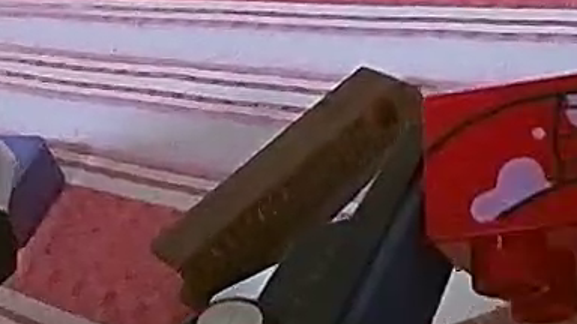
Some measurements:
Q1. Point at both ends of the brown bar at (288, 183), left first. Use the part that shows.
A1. (172, 286) and (407, 79)

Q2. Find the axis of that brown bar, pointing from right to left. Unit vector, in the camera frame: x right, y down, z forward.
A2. [-0.69, 0.58, -0.44]

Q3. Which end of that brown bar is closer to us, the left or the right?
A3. Left.

